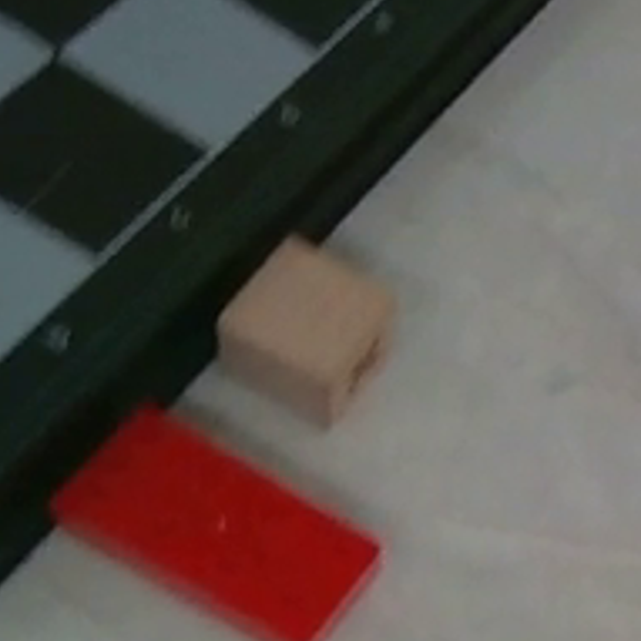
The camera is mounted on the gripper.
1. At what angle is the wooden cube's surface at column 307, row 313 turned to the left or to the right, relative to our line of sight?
1° right.
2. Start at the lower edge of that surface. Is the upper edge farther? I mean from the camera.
Yes.
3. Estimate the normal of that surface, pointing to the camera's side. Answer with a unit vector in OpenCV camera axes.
x=0.03, y=-0.45, z=-0.89
